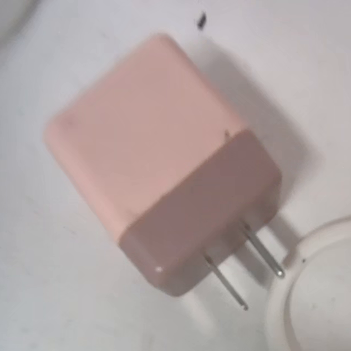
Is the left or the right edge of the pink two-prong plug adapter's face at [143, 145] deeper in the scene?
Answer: Left
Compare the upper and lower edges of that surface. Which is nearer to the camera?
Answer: Lower
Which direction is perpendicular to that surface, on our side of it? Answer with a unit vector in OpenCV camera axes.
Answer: (-0.27, -0.41, -0.87)
